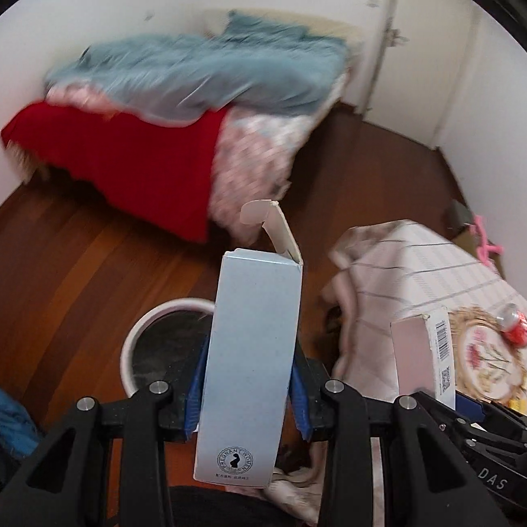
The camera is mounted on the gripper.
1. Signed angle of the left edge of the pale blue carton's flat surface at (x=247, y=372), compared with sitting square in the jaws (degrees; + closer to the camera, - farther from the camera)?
-3
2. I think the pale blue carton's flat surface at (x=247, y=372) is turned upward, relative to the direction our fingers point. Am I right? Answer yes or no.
yes
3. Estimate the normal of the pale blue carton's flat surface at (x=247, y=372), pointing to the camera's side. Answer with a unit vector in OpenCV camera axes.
x=0.03, y=-0.25, z=-0.97
